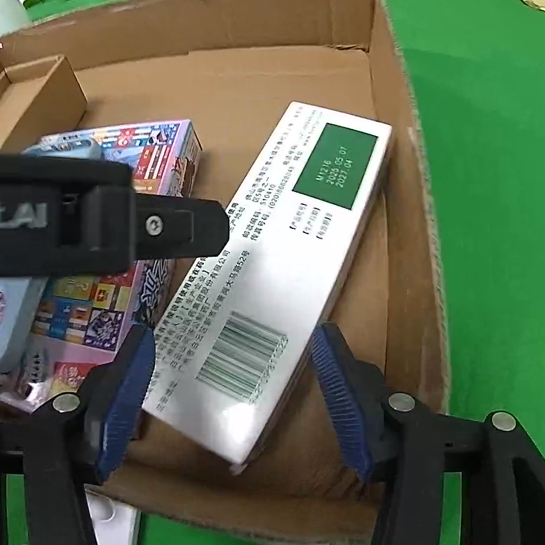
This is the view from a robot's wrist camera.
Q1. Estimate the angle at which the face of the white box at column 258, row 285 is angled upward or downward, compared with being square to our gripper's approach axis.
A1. 44° up

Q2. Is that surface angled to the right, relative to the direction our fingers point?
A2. no

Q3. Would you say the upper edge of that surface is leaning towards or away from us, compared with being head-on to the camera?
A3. away

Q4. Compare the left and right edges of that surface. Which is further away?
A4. left

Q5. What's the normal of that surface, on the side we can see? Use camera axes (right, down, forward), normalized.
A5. [-0.10, -0.38, -0.92]

